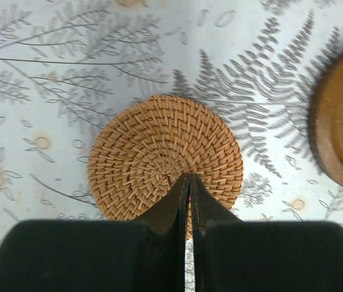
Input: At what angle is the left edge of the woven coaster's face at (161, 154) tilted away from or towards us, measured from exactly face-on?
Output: 0°
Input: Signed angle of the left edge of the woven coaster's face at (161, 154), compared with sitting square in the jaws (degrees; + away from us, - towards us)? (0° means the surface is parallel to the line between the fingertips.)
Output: -7
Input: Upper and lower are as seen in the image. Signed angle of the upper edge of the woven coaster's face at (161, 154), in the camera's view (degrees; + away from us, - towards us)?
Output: -16
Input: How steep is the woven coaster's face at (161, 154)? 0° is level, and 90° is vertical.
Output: 5°
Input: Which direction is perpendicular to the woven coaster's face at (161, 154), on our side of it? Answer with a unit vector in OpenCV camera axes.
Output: x=0.04, y=0.24, z=-0.97
